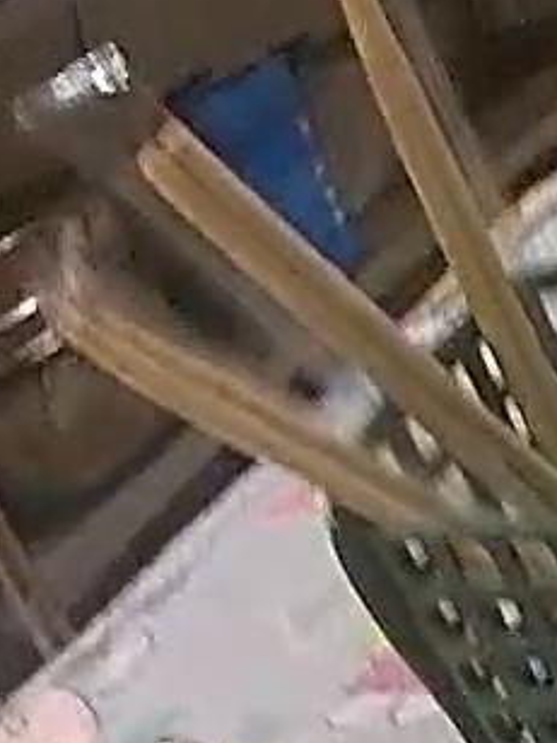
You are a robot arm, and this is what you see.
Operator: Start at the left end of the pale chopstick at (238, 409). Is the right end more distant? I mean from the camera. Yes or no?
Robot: yes
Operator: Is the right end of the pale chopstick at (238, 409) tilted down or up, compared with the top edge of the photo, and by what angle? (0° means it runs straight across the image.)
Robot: 31° down
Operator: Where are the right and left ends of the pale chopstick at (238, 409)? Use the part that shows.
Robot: (454, 537) and (28, 279)
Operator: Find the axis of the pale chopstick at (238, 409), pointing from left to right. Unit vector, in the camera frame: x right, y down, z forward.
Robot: [0.84, 0.51, 0.18]
